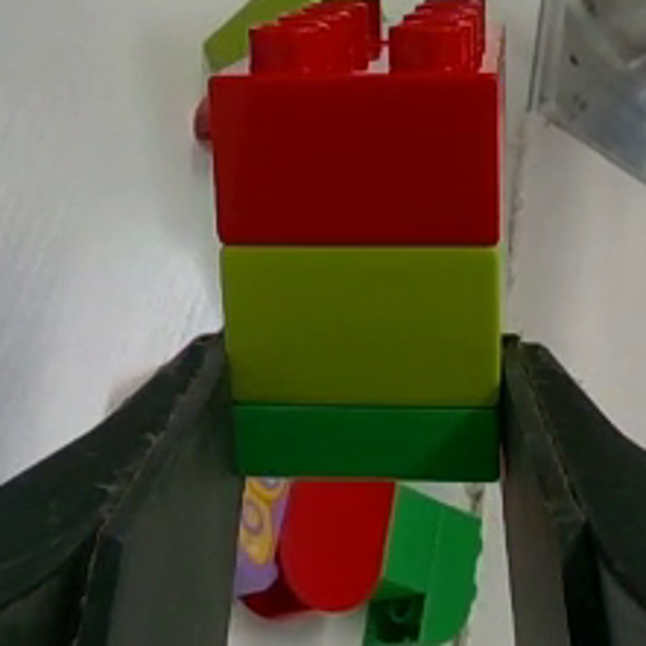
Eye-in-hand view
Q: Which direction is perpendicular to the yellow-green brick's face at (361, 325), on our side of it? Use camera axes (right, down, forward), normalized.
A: (-0.17, 0.35, -0.92)
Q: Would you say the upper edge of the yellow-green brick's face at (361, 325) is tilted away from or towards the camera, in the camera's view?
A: Towards the camera
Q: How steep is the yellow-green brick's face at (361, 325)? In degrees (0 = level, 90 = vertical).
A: 58 degrees
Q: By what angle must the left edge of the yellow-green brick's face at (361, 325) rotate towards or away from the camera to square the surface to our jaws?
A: Turn it 5 degrees towards the camera
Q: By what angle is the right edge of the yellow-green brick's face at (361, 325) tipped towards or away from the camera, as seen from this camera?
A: 9 degrees towards the camera
